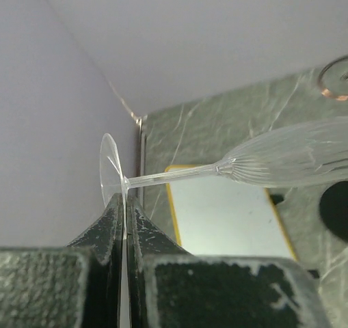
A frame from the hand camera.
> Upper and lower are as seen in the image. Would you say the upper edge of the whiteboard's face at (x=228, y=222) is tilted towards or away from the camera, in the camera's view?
Away
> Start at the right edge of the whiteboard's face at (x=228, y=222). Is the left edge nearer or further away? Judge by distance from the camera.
Nearer
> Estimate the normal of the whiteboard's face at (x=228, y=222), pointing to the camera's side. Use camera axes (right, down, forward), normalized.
[0.26, -0.57, -0.78]
